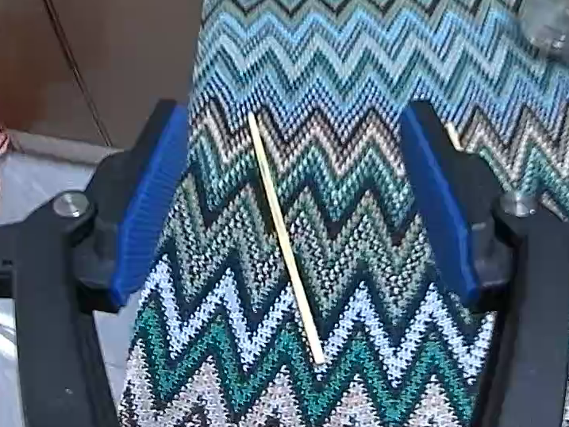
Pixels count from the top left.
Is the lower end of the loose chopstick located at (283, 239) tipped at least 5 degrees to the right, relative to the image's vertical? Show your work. Ends: lower (321, 364); upper (249, 111)
Result: Yes.
